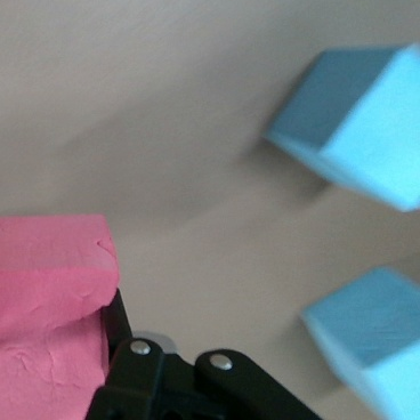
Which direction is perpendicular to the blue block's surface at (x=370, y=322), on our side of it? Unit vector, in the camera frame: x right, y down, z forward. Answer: x=-0.41, y=-0.79, z=-0.46
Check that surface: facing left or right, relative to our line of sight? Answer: left
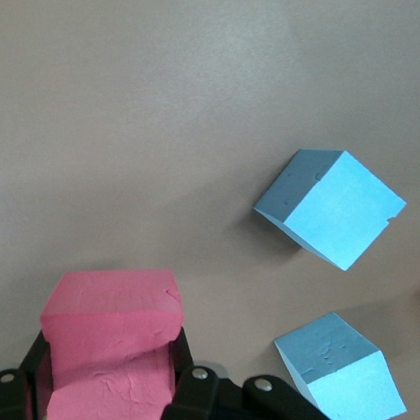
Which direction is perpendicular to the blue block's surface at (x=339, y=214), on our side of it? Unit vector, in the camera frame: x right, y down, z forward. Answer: x=0.21, y=0.19, z=-0.96
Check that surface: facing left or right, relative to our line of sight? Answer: right
